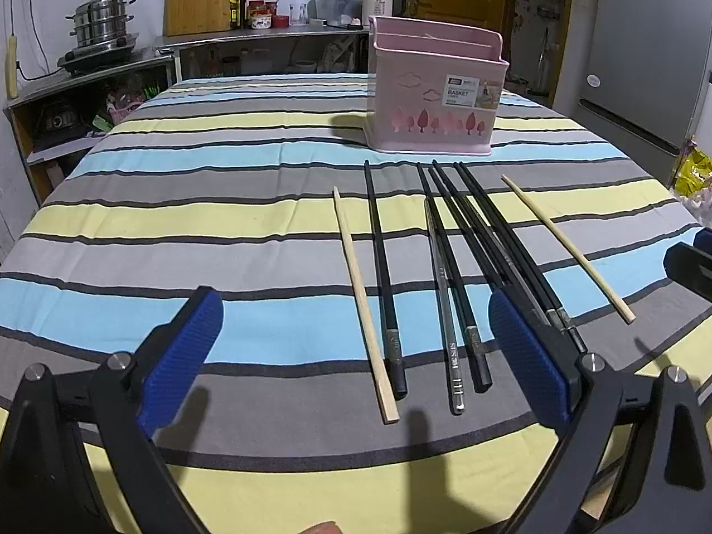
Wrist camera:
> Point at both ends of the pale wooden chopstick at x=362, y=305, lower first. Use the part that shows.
x=391, y=422 and x=334, y=187
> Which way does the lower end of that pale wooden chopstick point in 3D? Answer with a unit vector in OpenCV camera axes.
[0.17, 0.70, -0.69]
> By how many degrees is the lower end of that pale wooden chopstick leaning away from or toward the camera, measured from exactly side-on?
Toward by 43 degrees.
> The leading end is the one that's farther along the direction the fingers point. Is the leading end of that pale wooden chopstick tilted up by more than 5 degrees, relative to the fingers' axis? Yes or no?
Yes.
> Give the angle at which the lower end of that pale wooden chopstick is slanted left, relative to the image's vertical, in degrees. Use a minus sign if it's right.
-14
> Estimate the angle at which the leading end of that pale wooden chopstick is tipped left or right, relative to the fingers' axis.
Left by 10 degrees.
